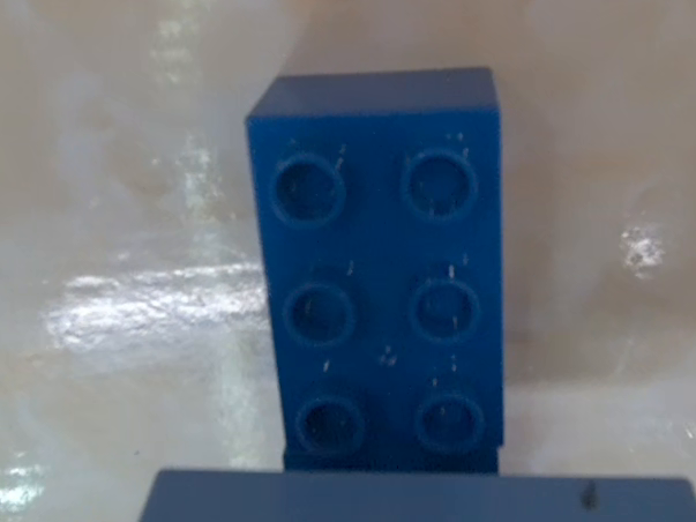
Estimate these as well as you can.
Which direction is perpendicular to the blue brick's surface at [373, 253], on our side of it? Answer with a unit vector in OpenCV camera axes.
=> x=-0.09, y=0.40, z=-0.91
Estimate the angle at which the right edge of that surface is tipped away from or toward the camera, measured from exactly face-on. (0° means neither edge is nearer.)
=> Toward by 4 degrees
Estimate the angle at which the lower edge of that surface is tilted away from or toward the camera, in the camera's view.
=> Away by 23 degrees
